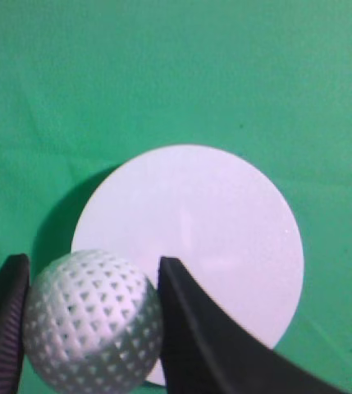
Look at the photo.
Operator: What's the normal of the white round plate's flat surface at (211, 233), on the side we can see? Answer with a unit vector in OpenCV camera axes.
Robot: [0.21, -0.01, -0.98]
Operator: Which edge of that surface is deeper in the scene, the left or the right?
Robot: right
